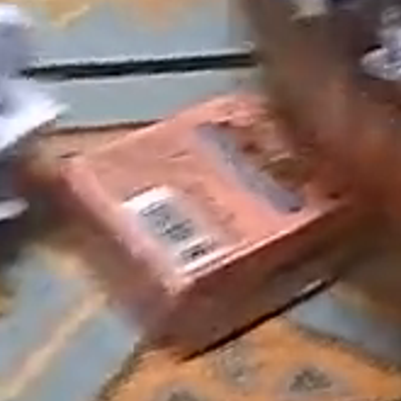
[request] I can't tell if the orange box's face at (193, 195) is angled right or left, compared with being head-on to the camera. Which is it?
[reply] right
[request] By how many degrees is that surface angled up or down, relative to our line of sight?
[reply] 44° up
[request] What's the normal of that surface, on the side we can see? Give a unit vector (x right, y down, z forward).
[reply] (0.27, -0.67, -0.69)
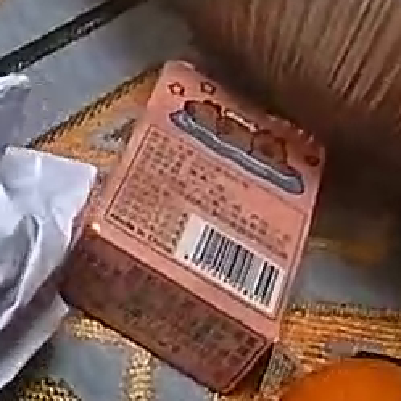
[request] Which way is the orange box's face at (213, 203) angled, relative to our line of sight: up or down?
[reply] up
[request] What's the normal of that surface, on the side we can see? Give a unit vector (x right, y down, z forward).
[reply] (0.40, -0.65, -0.65)
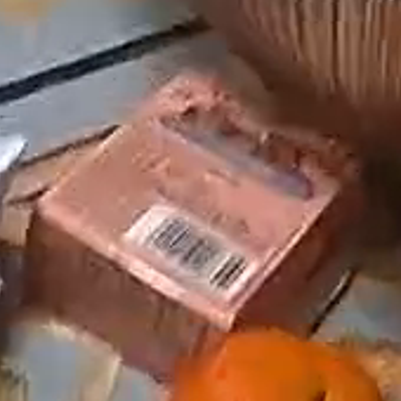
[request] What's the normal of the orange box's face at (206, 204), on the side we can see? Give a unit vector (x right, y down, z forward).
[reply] (0.20, -0.75, -0.62)
